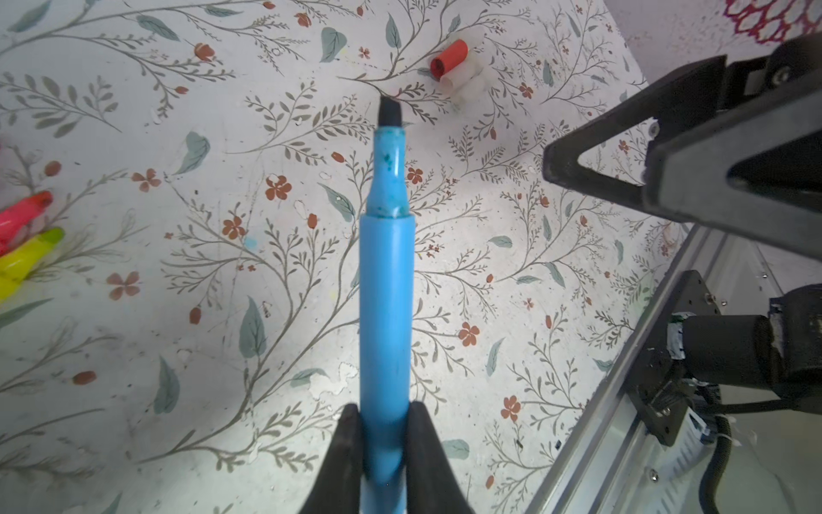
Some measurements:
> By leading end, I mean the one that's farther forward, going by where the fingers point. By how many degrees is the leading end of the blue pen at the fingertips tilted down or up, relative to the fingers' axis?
up by 73°
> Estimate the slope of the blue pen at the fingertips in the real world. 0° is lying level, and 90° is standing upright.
21°
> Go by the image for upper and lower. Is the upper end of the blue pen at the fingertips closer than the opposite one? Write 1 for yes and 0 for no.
1
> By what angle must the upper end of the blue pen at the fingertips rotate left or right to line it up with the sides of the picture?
turn it left by 1°
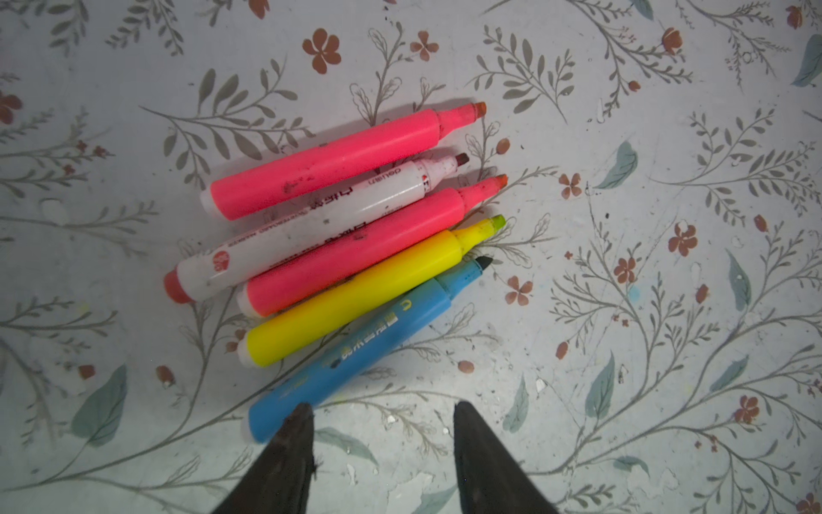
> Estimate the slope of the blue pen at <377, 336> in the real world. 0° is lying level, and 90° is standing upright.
1°
